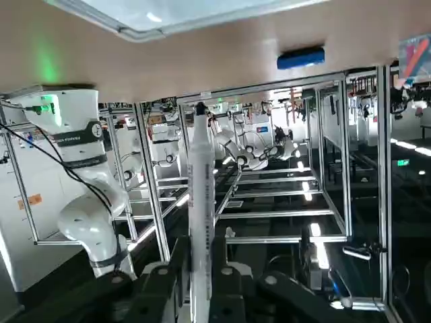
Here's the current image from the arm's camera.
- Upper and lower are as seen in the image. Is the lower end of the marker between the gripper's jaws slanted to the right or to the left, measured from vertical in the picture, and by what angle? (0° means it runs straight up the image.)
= 0°.
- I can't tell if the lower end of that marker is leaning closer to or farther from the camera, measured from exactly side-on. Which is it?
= Farther.
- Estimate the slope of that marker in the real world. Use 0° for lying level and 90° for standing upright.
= 80°.
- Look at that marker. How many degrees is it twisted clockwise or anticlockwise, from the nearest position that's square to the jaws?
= 1° clockwise.
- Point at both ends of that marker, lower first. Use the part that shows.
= <200, 322> and <200, 102>
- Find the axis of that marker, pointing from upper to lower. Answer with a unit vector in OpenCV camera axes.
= [-0.01, 1.00, 0.08]
